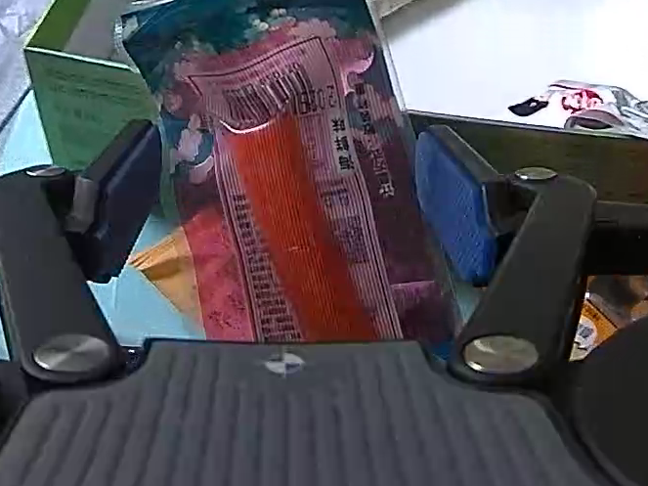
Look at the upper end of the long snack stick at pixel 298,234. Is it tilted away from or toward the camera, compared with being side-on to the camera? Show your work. Ends: upper 256,114; lower 341,351
Axis, lower to upper (right, down, forward): (-0.33, -0.93, -0.18)
Result: toward
